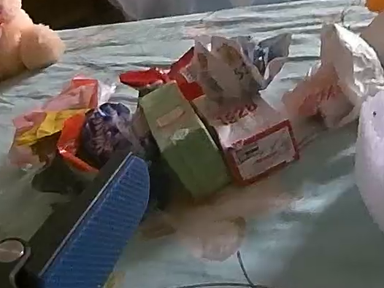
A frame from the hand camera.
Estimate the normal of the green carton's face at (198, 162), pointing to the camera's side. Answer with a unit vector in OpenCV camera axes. x=0.22, y=0.44, z=-0.87
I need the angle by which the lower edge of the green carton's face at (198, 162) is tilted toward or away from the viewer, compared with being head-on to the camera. away by 29°
